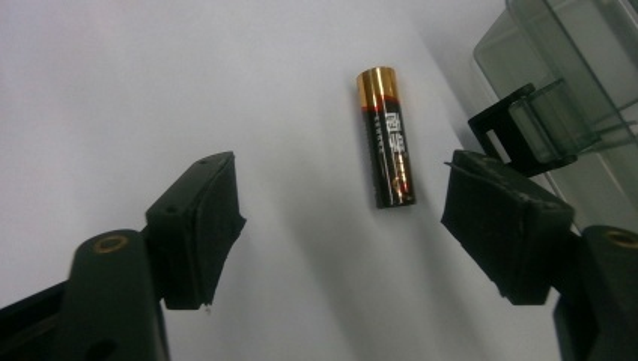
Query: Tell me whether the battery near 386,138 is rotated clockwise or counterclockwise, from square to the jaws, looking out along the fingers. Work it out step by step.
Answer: Ends: upper 375,67; lower 396,206
Axis, lower to upper (right, down, forward): x=-0.13, y=-0.99, z=0.08
Fingers: x=-0.01, y=-0.29, z=0.96
Result: CCW
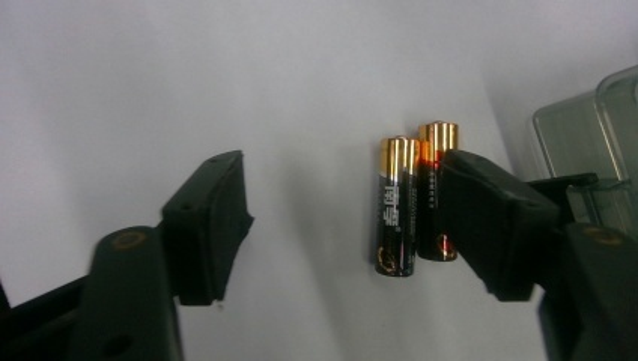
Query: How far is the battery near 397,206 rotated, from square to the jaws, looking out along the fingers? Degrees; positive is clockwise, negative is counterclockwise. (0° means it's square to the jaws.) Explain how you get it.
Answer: Ends: upper 401,137; lower 393,276
Axis, lower to upper (right, down, forward): x=0.05, y=-1.00, z=-0.02
Fingers: x=-0.01, y=-0.29, z=0.96
Result: 3
